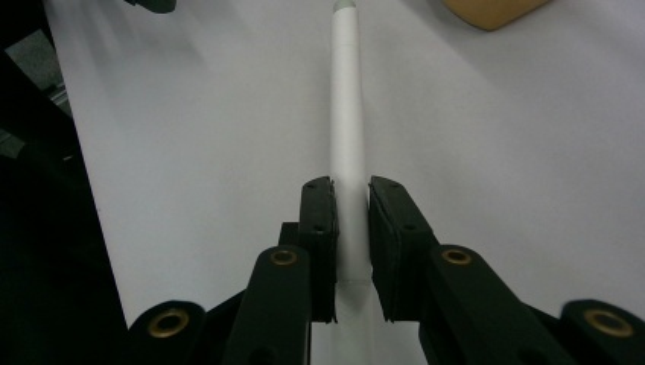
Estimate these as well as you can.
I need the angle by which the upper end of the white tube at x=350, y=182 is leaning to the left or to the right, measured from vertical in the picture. 2° to the left.
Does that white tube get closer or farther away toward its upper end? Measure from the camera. Farther away.
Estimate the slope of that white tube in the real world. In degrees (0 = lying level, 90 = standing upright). 0°.
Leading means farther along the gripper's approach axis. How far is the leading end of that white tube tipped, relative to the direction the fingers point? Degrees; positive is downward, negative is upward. -51
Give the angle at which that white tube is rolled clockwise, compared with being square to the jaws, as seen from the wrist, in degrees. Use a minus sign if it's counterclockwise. -1
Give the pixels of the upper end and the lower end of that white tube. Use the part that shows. x=342, y=0 and x=357, y=364
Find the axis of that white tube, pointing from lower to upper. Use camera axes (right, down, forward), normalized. x=-0.01, y=-0.94, z=0.35
